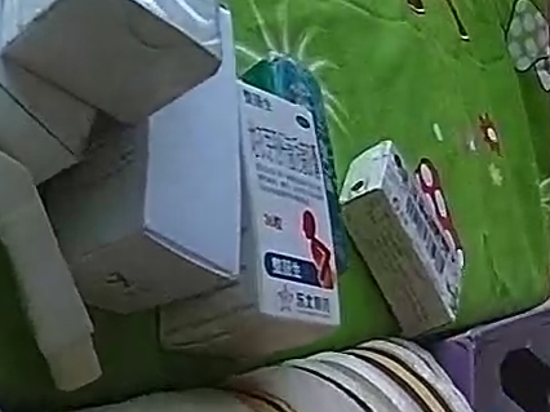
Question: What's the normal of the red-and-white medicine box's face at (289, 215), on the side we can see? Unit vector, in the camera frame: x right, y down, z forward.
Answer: x=0.78, y=-0.31, z=-0.55

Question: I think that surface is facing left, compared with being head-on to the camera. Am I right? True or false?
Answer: False

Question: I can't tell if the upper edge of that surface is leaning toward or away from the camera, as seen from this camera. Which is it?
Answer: Away

